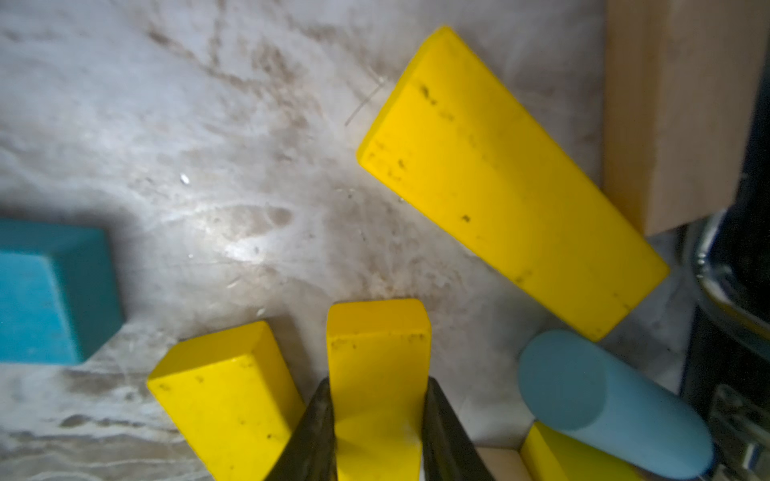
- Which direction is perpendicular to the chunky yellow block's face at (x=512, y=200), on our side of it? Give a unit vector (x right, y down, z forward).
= (0.13, 0.38, -0.91)
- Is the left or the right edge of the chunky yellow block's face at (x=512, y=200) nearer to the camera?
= left
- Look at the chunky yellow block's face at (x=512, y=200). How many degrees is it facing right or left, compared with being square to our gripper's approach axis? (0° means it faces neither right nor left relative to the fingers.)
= 7° right
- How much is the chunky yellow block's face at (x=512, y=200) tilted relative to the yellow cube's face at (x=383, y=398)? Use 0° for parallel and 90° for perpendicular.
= 3°
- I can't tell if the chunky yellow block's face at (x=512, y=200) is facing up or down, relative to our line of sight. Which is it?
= down
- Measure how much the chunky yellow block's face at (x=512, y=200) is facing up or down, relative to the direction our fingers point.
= 4° up
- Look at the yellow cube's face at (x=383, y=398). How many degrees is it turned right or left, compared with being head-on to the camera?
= 7° right
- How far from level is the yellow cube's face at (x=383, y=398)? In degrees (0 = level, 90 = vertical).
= 3°
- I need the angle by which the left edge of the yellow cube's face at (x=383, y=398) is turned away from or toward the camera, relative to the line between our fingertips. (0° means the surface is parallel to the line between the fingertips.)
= 4° toward
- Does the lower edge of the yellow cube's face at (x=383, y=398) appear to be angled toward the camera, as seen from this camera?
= nope
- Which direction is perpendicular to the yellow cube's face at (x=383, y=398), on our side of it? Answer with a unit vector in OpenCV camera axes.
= (0.09, 0.36, -0.93)
